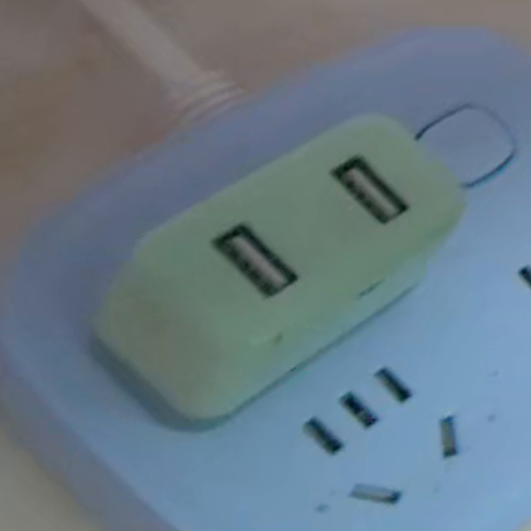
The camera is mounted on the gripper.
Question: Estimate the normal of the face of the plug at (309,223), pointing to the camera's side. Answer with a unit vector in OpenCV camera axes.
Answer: x=0.11, y=-0.31, z=-0.94

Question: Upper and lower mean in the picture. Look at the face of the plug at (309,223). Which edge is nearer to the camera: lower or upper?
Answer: Lower.

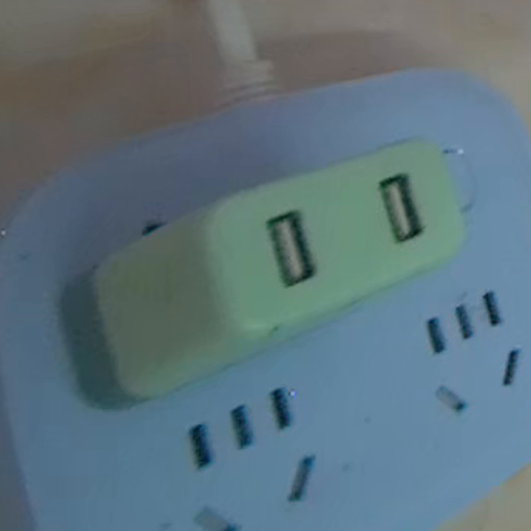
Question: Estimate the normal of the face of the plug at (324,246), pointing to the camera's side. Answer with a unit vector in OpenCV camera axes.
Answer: x=0.38, y=-0.21, z=-0.90

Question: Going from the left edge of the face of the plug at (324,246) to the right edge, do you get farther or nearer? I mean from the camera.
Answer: Farther.

